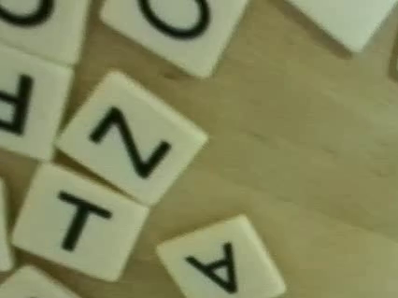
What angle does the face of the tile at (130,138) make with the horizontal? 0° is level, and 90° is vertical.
1°
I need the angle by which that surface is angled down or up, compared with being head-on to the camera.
11° down
